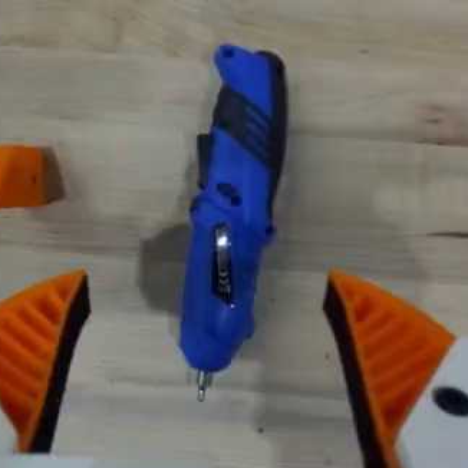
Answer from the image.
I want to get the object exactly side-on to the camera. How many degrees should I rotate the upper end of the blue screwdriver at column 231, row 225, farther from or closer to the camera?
Turn it farther from the camera by 4 degrees.
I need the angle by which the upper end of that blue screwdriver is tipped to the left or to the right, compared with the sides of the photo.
Right by 9 degrees.
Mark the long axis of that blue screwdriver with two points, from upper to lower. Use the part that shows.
column 260, row 48 and column 203, row 395
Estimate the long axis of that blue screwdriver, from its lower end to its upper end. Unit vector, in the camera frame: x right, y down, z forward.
[0.16, -0.98, -0.08]
